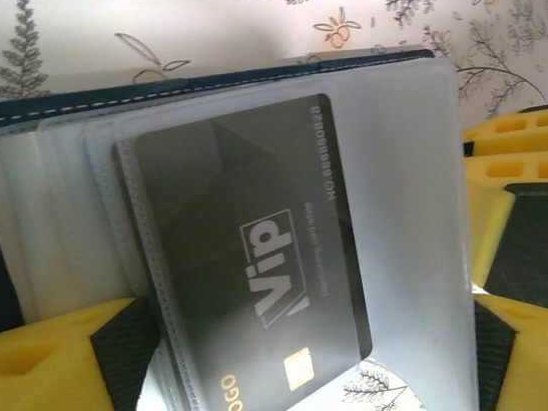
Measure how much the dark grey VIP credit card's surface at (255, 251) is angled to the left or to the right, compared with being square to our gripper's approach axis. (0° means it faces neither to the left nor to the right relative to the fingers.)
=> 33 degrees to the right
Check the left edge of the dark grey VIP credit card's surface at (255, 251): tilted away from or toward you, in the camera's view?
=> toward me
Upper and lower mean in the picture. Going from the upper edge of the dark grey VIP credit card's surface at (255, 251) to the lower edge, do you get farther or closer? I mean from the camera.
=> farther
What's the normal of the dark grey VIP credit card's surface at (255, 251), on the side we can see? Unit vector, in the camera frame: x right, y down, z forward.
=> (0.47, 0.17, -0.87)
